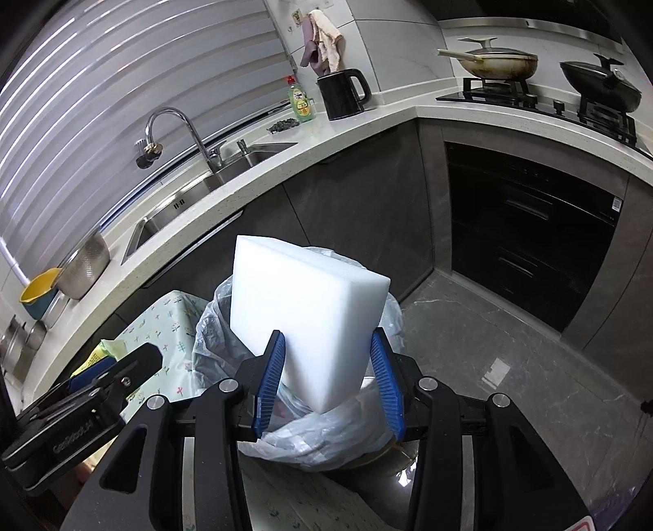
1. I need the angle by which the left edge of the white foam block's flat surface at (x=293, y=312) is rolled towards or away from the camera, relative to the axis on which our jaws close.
Away by 42°.
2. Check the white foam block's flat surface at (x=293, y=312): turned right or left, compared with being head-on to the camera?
Left.
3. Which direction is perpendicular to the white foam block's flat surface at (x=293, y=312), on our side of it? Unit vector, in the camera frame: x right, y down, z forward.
(-0.67, -0.01, -0.74)
